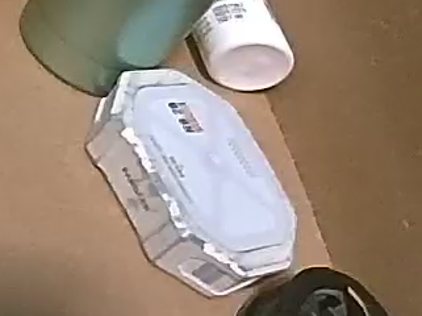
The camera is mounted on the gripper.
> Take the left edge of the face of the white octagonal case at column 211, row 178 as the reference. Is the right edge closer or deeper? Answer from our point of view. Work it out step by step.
Normal (right, down, forward): [0.56, -0.52, -0.65]
Result: deeper
